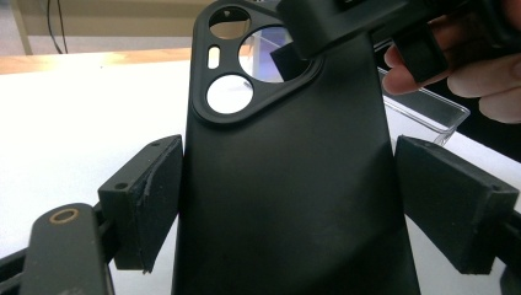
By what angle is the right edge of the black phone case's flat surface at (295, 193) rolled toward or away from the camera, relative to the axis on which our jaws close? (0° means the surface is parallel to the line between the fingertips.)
2 degrees toward.
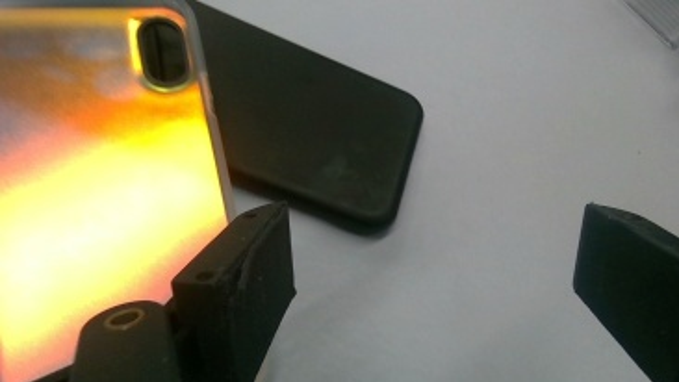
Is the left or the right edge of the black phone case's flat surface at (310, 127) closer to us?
Left.
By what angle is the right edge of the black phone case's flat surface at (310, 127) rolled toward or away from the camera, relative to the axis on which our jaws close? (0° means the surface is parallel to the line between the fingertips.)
17 degrees away.
